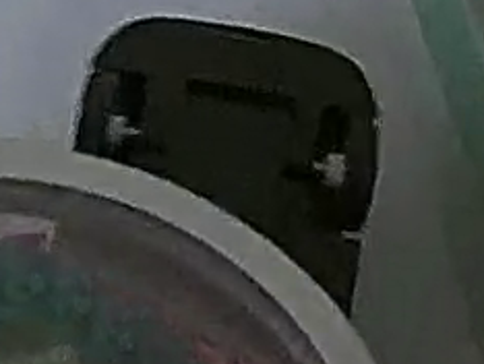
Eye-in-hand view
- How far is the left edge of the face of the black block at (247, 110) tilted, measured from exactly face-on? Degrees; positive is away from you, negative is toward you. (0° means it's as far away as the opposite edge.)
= -7
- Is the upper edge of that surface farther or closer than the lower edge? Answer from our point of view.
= Farther.
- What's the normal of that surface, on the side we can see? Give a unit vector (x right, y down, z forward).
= [0.11, -0.36, -0.93]
